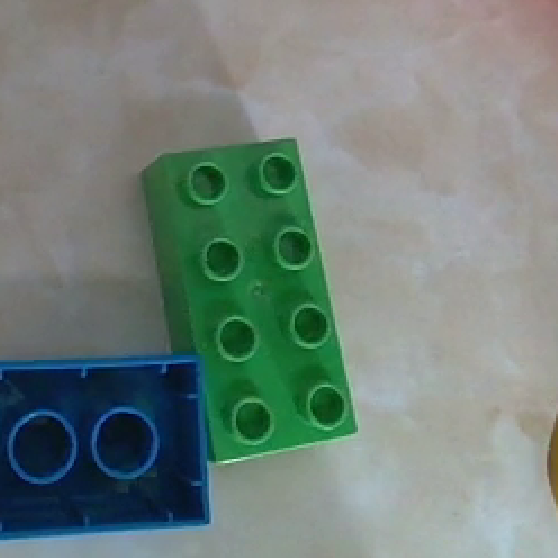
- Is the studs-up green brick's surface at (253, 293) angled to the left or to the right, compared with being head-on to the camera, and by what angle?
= Right by 18 degrees
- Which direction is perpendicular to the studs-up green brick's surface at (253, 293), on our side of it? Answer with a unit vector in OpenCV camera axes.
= [0.33, -0.10, -0.94]
